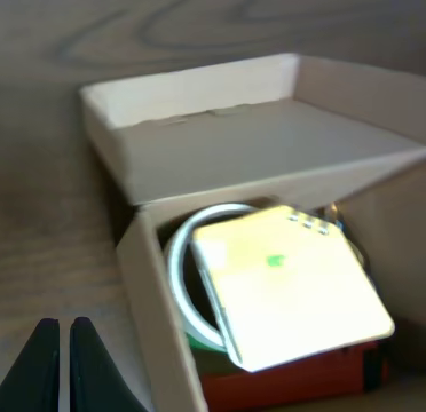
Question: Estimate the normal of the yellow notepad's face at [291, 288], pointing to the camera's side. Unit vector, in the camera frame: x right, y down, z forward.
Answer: x=0.24, y=-0.35, z=-0.90

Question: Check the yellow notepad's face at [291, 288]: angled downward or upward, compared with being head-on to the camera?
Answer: Up

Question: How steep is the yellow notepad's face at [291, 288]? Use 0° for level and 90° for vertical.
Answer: 9 degrees

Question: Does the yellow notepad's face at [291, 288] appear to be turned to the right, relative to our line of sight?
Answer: Yes

